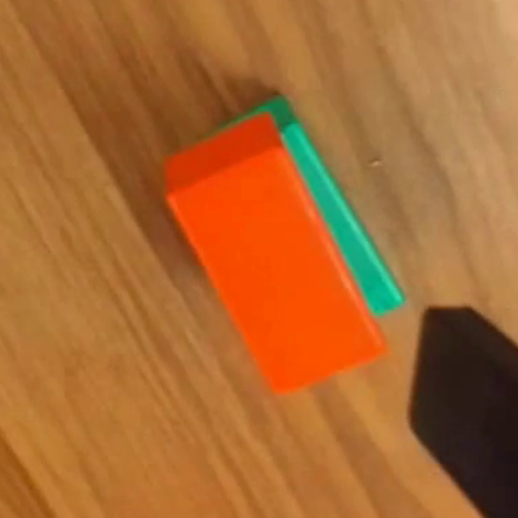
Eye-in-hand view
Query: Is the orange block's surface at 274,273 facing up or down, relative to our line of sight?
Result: down
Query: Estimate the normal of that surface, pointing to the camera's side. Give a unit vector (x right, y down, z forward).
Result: x=-0.07, y=0.38, z=-0.92
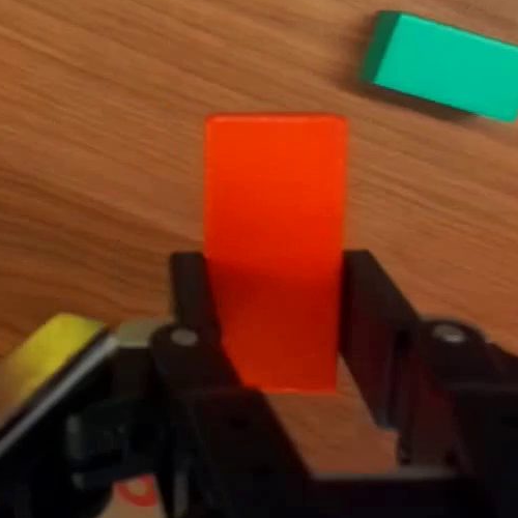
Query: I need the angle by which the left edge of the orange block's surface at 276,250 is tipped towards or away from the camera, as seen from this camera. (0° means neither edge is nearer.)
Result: towards the camera by 2°
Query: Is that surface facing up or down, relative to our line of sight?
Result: down
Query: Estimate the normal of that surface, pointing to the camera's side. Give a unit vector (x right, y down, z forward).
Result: x=0.02, y=0.17, z=-0.99
